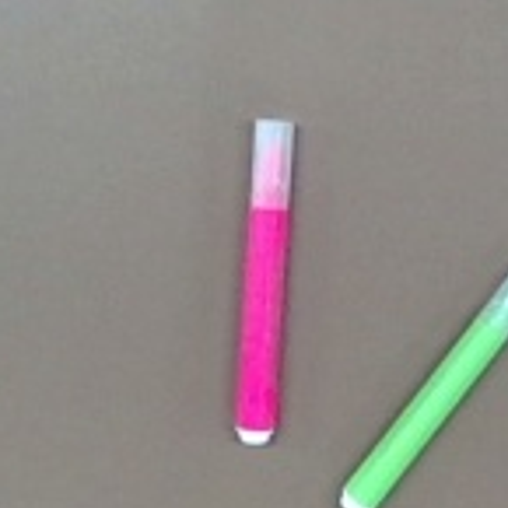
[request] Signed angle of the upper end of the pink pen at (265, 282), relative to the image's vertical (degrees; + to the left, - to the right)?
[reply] -3
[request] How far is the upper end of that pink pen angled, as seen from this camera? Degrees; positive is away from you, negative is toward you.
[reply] -5
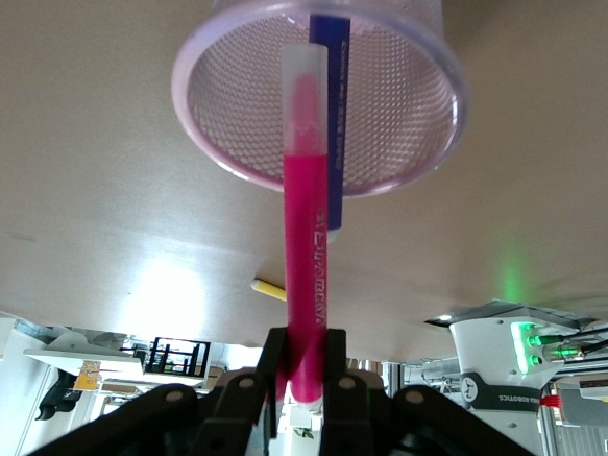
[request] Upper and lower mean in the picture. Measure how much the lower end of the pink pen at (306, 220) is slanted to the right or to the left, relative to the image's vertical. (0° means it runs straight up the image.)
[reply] To the right by 1 deg
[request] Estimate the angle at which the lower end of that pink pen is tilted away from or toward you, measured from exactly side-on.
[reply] Away from me by 22 deg
